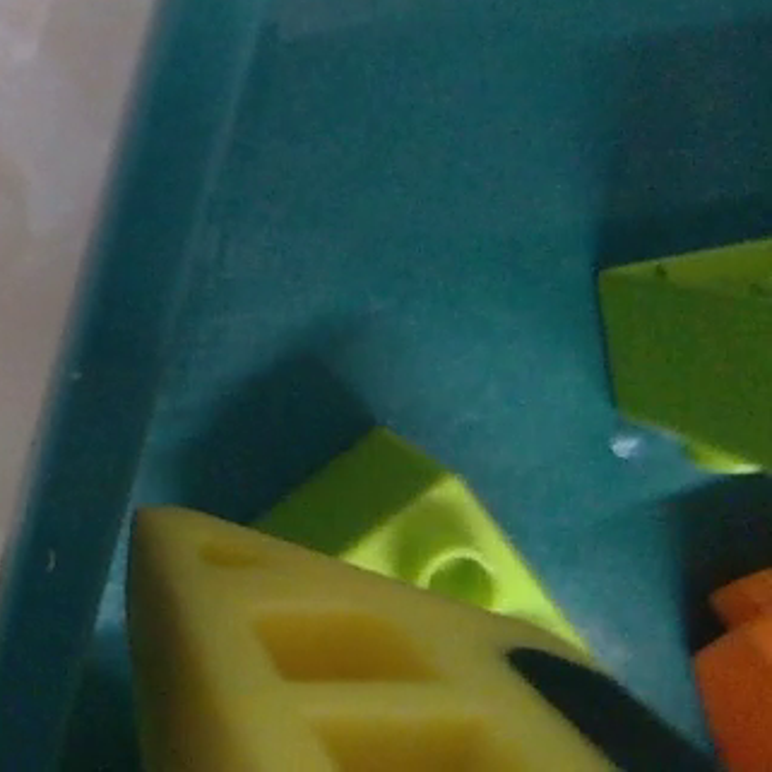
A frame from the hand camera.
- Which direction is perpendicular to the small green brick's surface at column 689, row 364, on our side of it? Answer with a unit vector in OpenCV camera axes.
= x=-0.88, y=0.19, z=-0.43
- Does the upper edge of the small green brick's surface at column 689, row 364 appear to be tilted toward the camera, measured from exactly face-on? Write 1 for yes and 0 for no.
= 1
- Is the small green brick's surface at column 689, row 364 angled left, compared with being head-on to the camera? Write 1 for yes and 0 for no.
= 1
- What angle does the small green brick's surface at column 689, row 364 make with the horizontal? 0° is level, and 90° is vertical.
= 85°
